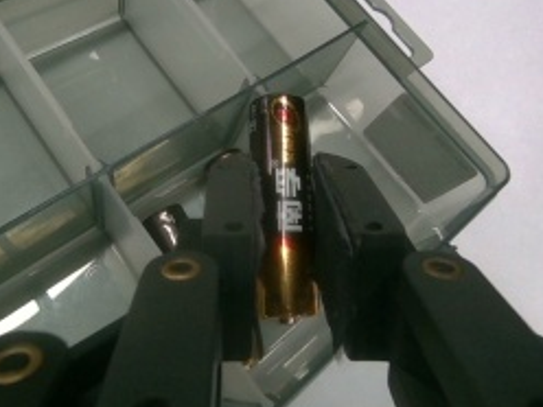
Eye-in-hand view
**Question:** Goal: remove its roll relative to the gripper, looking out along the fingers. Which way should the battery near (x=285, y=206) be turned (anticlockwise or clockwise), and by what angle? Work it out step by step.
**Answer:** Ends: upper (x=278, y=94); lower (x=292, y=322)
Axis, lower to upper (right, down, forward): [-0.05, -1.00, 0.08]
Fingers: [-0.07, -0.38, 0.92]
Result: Turn it 3 degrees clockwise.

